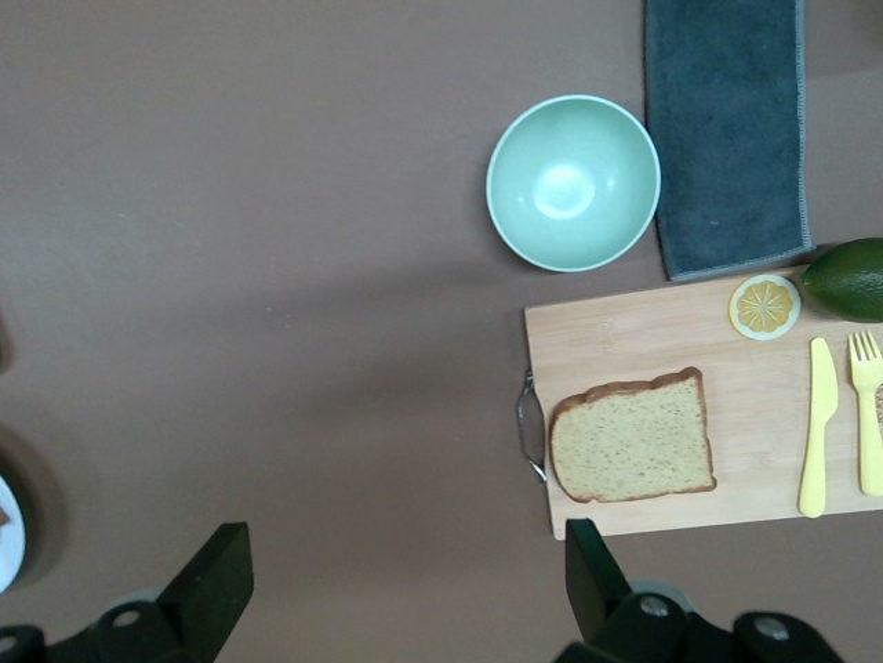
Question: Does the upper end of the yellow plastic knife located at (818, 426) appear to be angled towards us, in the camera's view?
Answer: yes

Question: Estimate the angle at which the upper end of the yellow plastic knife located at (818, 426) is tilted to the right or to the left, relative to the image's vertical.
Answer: to the right by 5 degrees

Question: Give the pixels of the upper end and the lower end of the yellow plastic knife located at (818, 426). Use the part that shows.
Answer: (826, 338) and (810, 517)

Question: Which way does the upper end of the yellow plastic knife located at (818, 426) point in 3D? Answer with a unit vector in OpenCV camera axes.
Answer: x=-0.06, y=-0.98, z=-0.19

